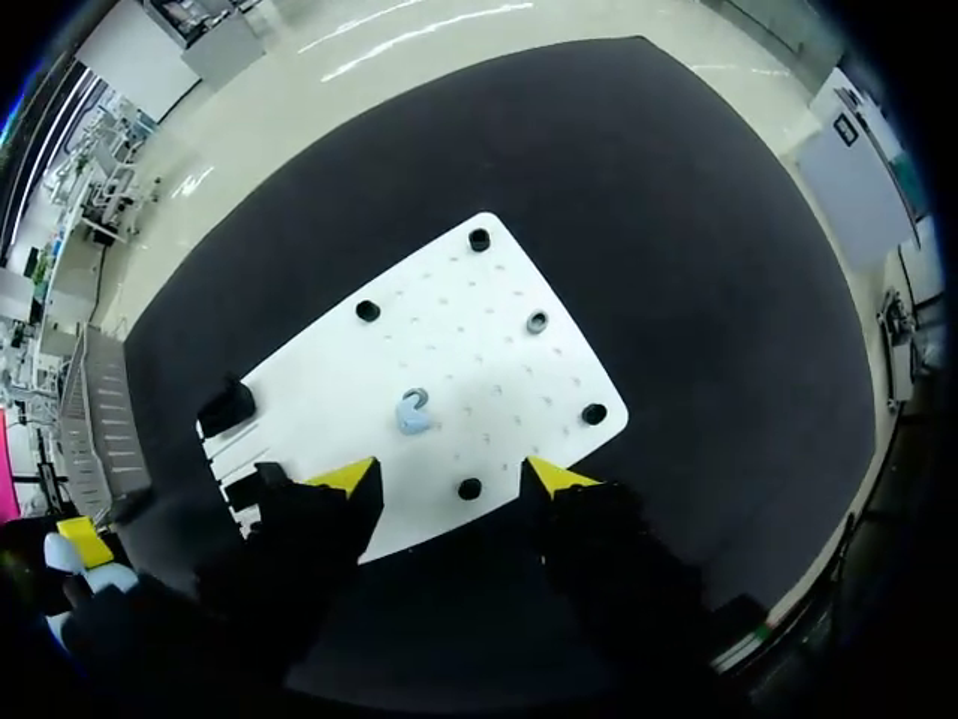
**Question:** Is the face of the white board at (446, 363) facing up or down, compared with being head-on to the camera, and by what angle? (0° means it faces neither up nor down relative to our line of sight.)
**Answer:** Up by 7°

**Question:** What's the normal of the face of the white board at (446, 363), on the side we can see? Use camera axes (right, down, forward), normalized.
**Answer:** (-0.07, -0.13, -0.99)

